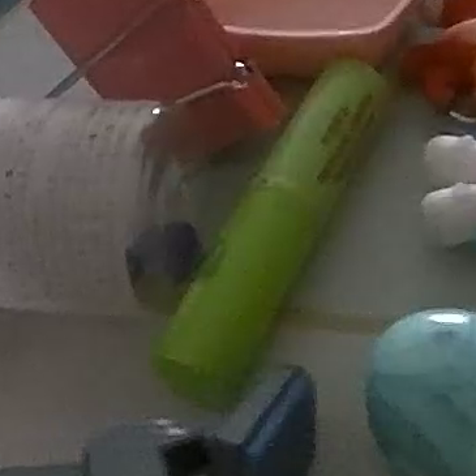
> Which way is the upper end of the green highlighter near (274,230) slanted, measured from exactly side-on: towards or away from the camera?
Away from the camera
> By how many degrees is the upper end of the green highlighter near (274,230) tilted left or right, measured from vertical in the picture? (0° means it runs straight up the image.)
29 deg right
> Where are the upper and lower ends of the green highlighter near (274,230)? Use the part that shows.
(368,65) and (183,397)
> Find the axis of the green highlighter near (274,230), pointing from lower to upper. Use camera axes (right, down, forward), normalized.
[0.45, -0.76, 0.47]
